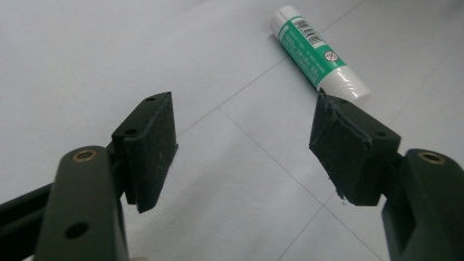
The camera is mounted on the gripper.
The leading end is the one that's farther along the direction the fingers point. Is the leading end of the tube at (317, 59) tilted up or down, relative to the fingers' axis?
Up
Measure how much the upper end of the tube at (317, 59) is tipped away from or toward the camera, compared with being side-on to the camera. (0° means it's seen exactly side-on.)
Away by 28 degrees
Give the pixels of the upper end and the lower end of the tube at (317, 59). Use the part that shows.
(274, 14) and (360, 104)
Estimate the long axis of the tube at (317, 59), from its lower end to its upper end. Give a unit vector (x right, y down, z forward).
(-0.47, -0.77, 0.42)
